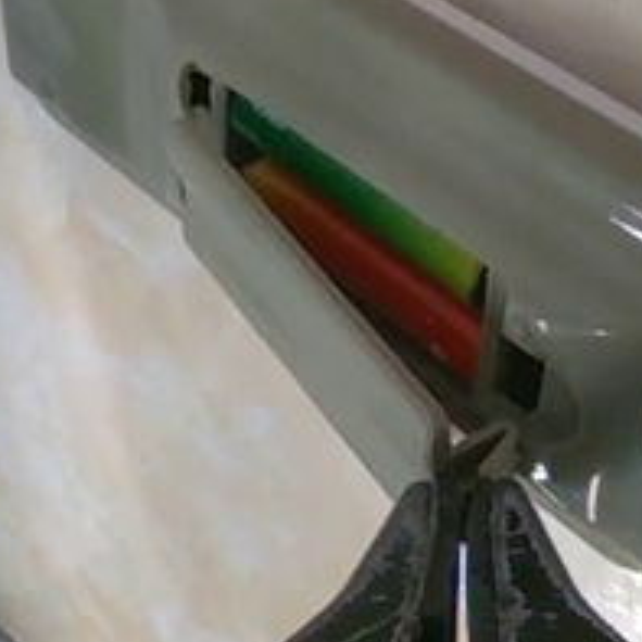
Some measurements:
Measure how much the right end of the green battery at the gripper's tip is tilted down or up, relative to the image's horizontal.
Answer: 36 deg down.
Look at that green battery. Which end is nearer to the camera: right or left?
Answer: Right.
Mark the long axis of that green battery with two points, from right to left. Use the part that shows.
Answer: (x=482, y=288) and (x=225, y=102)
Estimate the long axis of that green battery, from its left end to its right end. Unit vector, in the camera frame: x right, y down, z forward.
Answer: (0.64, 0.52, -0.57)
